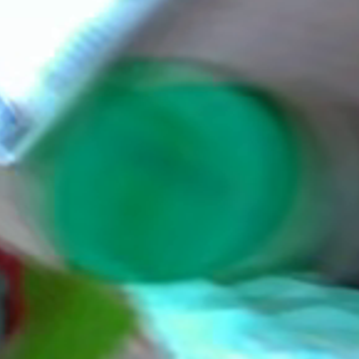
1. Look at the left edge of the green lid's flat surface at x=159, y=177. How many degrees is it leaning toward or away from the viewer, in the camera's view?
18° away
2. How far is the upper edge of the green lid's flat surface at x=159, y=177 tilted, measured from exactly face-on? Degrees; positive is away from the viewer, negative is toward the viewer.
-2
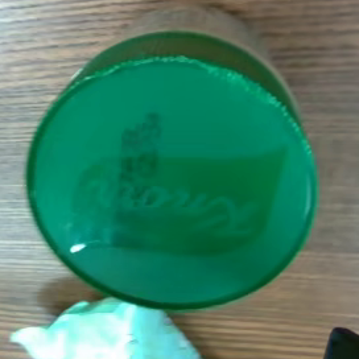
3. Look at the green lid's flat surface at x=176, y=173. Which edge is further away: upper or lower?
lower
